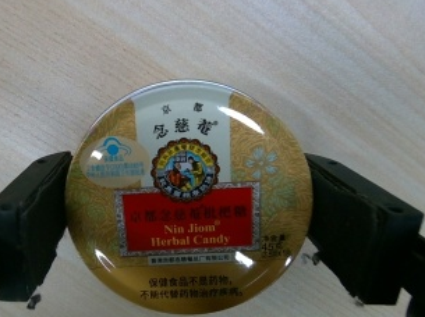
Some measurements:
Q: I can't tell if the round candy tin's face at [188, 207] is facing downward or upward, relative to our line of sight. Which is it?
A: downward
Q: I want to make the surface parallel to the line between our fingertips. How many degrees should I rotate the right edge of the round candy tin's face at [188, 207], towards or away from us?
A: turn it away from us by 2 deg
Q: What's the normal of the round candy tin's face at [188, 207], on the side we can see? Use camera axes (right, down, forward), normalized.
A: x=0.15, y=0.23, z=-0.96
